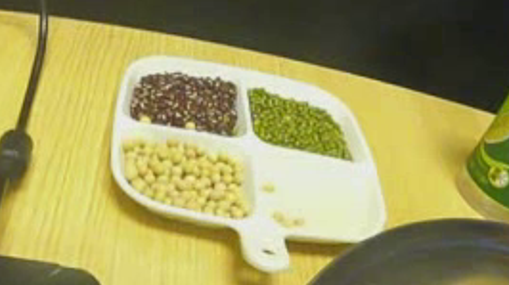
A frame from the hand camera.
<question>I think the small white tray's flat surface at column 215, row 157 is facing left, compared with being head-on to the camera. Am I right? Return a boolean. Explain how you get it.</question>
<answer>Normal (right, down, forward): [0.28, -0.78, -0.56]
Result: False</answer>
